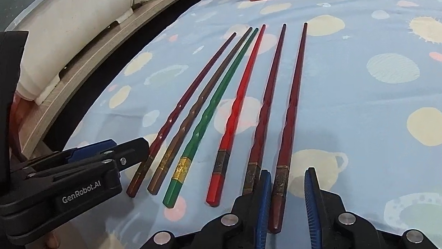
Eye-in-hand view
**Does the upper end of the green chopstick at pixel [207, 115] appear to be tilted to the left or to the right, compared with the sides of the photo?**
right

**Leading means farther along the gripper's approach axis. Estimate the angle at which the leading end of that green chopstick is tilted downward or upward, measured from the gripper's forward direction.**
36° up

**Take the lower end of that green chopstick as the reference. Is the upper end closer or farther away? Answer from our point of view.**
farther away

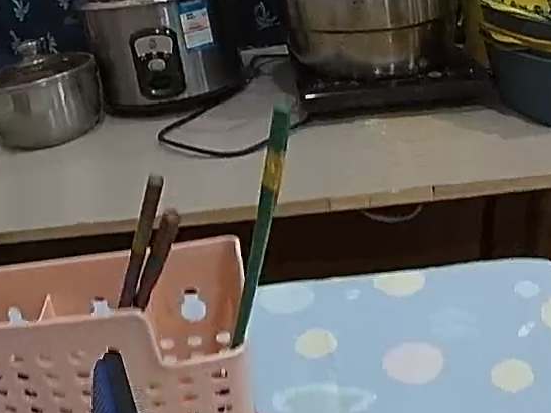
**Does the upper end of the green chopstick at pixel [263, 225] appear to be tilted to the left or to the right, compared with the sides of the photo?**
right

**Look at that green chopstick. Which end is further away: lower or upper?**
lower

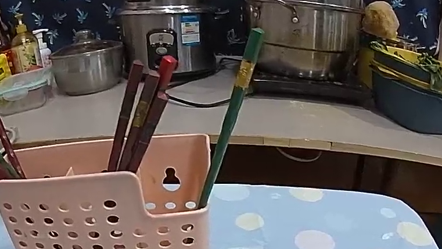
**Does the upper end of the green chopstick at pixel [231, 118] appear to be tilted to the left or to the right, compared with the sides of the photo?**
right

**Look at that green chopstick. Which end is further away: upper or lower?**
lower

